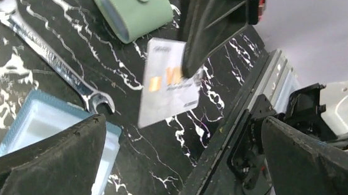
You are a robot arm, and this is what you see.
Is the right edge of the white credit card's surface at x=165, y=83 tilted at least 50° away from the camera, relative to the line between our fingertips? yes
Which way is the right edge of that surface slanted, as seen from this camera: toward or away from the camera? away
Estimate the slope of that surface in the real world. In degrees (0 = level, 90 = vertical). 35°
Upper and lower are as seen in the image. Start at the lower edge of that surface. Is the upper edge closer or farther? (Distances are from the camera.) closer
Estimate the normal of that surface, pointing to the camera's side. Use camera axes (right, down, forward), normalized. (0.86, 0.23, -0.47)
